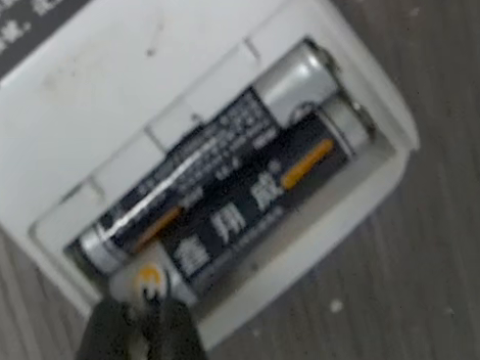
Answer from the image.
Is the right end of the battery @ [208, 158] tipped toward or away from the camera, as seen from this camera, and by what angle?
2 deg toward
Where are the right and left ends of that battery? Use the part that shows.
[326, 55] and [84, 267]
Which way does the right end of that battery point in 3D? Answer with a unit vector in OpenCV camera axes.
x=0.78, y=-0.62, z=-0.02
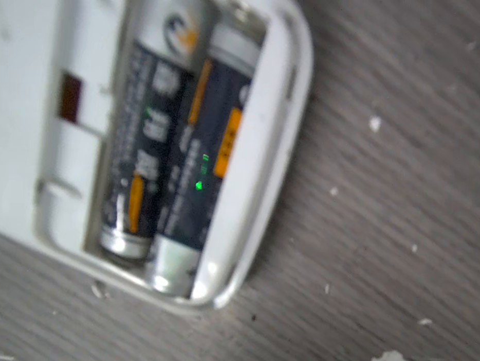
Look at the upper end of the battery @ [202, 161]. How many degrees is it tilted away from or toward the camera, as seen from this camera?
1 deg toward
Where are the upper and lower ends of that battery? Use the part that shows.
[246, 5] and [164, 294]
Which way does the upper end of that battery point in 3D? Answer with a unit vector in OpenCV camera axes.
x=0.35, y=-0.94, z=-0.02
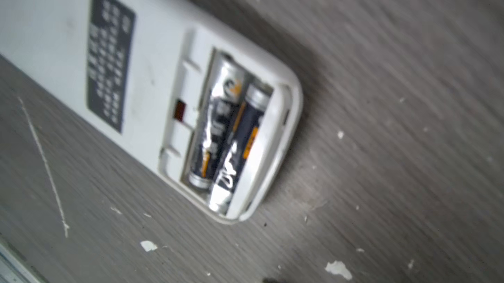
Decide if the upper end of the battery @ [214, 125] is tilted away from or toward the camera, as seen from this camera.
toward
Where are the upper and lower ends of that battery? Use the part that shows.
[232, 59] and [197, 188]
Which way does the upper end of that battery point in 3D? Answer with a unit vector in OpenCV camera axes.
x=0.34, y=-0.87, z=-0.36
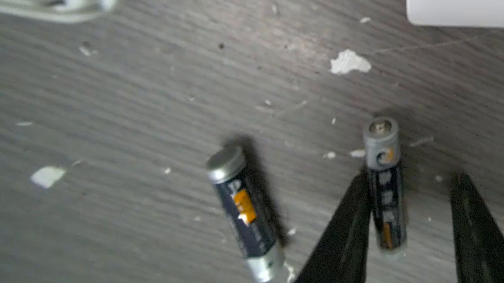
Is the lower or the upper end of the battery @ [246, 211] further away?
lower
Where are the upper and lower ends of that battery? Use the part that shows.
[223, 148] and [272, 278]
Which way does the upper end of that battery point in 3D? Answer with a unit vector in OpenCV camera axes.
x=-0.34, y=-0.82, z=-0.46
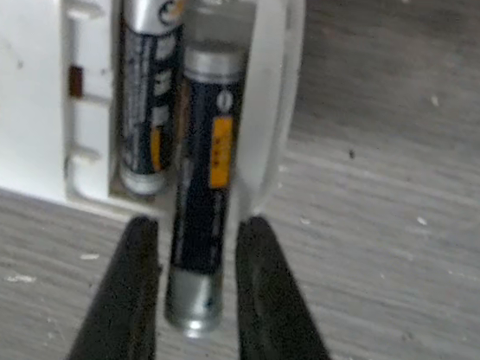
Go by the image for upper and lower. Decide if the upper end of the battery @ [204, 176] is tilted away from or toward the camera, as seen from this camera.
toward
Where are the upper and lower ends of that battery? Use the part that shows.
[218, 42] and [187, 334]
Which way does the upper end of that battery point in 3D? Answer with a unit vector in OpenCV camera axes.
x=0.12, y=-0.85, z=-0.51
